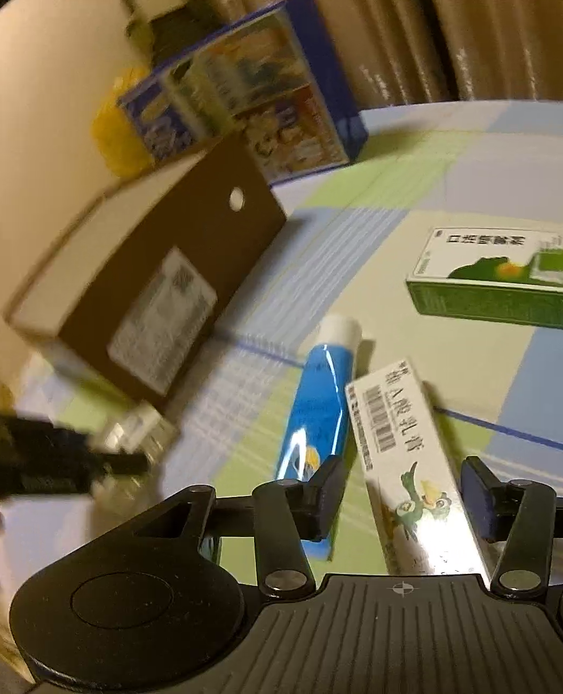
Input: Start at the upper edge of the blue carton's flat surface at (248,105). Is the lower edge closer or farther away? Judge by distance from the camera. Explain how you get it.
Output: Normal (right, down, forward): x=-0.30, y=0.82, z=-0.50
Result: farther away
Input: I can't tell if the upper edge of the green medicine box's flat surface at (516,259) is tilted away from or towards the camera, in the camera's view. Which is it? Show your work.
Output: Normal (right, down, forward): x=-0.51, y=-0.59, z=-0.63
Result: away
